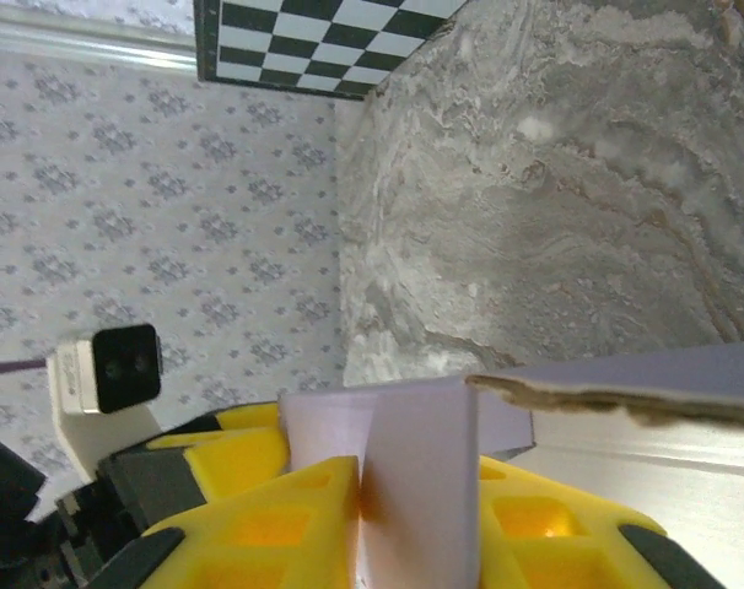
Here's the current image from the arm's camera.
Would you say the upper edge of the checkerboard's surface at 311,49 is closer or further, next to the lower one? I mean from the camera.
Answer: Closer.
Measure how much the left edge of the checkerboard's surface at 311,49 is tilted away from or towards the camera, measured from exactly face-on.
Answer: Away by 3°.
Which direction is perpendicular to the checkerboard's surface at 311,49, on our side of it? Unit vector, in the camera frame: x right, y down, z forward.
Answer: [0.01, 1.00, 0.10]
